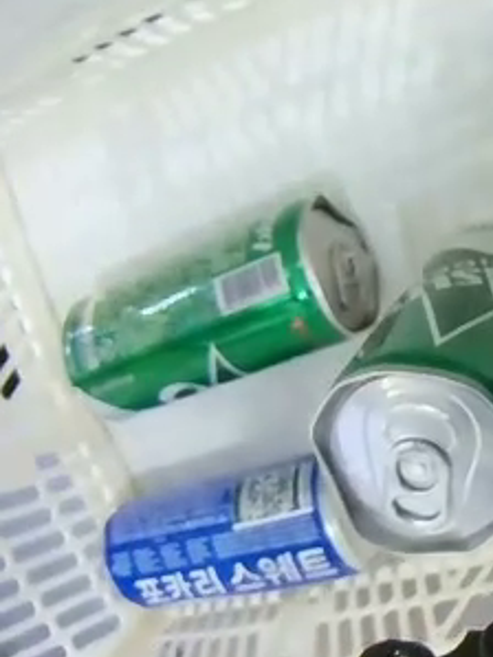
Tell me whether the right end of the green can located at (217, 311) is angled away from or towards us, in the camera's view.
Towards us
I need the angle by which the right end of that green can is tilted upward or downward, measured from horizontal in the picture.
Upward by 22°
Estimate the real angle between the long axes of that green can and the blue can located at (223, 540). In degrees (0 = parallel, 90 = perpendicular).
2°
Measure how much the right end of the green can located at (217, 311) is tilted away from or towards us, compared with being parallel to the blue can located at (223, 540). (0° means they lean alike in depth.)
0°
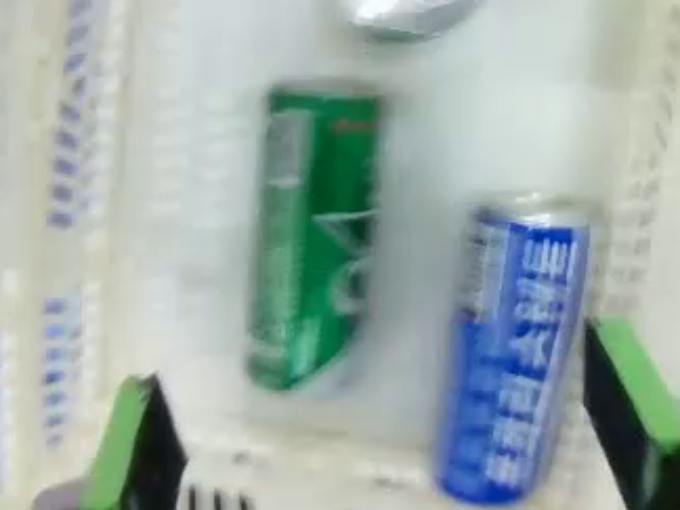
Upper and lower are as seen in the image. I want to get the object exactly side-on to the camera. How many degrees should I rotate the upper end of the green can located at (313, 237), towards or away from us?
Turn it away from us by 15°
